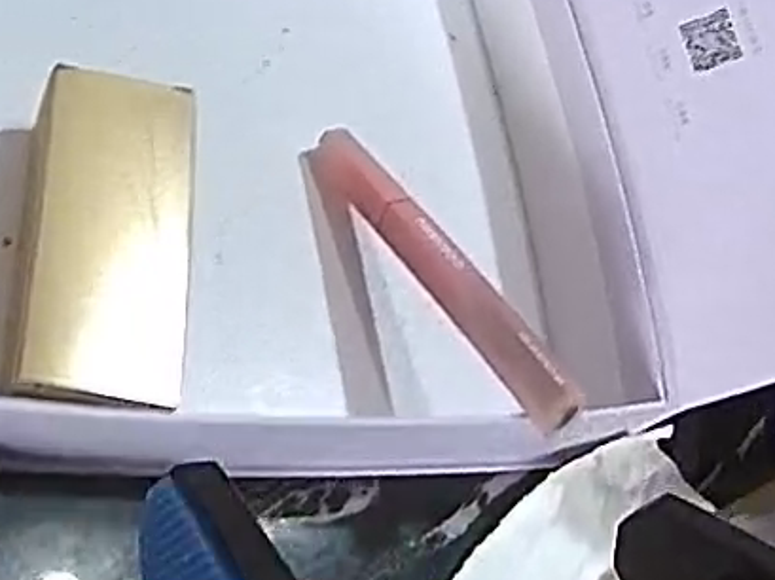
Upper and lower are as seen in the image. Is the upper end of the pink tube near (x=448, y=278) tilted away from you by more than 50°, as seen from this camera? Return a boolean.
False
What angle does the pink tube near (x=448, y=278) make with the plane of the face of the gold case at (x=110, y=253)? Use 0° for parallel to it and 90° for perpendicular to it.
25°
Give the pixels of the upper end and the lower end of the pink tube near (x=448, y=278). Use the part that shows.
(x=321, y=136) and (x=567, y=423)
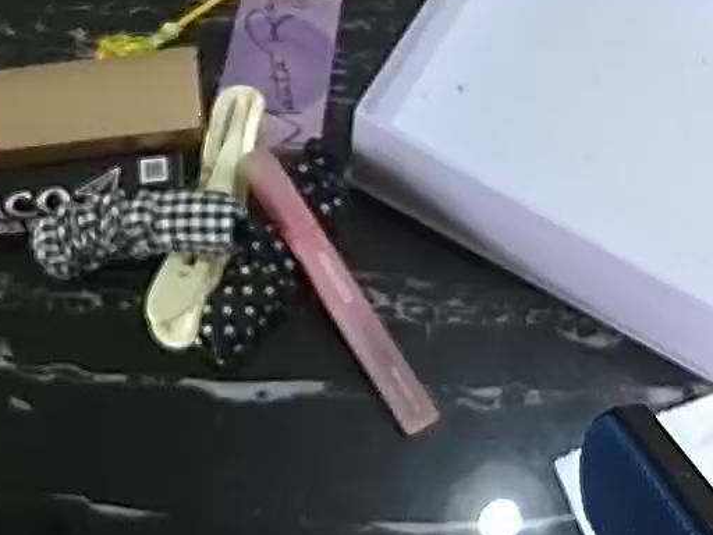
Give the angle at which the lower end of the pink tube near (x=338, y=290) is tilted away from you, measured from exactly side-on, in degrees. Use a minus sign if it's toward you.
-4
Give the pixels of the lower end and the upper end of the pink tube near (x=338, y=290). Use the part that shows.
(x=425, y=429) and (x=251, y=151)
